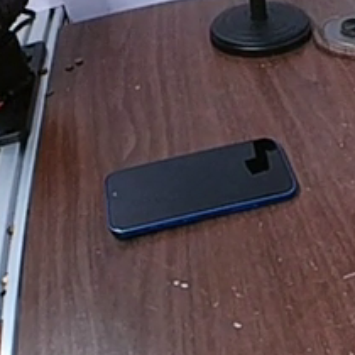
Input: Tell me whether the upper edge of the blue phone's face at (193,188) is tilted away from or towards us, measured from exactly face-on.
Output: away
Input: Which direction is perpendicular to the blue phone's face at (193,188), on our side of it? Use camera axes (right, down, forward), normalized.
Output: [-0.17, -0.73, -0.66]
